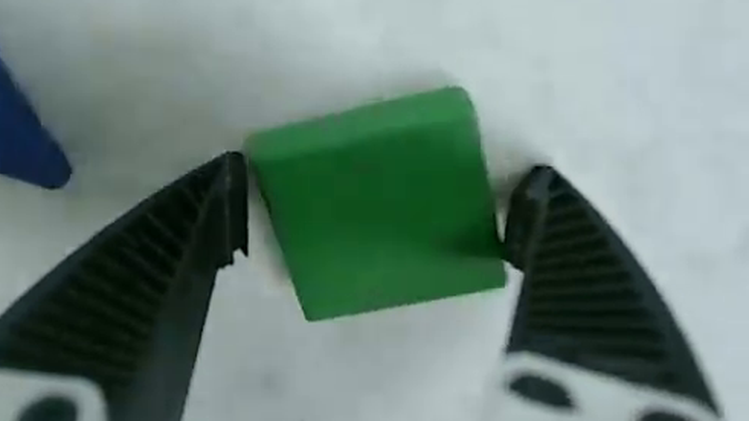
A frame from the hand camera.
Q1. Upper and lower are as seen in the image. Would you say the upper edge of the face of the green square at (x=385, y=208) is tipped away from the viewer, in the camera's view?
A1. No

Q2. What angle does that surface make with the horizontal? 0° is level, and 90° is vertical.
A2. 1°

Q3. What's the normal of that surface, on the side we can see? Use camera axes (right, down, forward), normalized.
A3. x=0.06, y=0.58, z=-0.81

